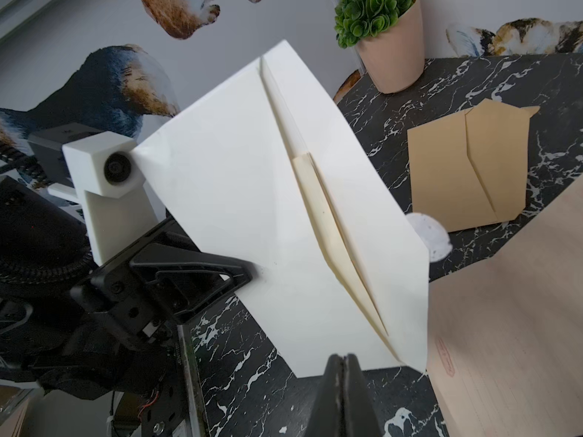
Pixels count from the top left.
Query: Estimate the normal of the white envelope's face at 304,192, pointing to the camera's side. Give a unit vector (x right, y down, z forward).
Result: (-0.31, 0.42, -0.85)
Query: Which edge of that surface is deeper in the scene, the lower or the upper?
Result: Lower.
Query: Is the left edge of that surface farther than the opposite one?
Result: Yes.
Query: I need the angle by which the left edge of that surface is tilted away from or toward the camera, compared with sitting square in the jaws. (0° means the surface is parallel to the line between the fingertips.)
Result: Away by 7°.
